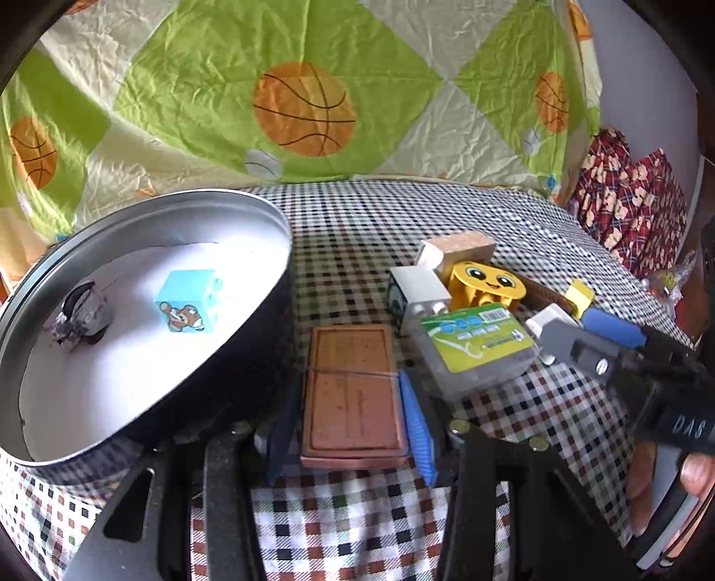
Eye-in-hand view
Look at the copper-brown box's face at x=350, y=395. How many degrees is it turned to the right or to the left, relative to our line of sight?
right by 2°

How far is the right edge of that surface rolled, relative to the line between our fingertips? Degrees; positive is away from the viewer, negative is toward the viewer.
1

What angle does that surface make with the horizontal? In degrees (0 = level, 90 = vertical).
7°

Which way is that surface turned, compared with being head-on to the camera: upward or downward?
up

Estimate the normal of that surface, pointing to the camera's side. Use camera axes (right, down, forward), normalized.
[0.05, -0.85, -0.52]

